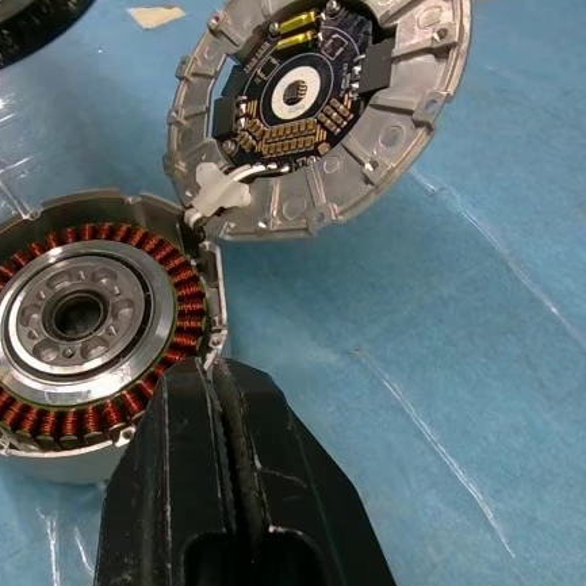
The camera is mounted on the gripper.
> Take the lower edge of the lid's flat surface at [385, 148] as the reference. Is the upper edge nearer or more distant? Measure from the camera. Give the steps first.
Normal (right, down, forward): (-0.52, -0.27, -0.81)
Result: More distant.
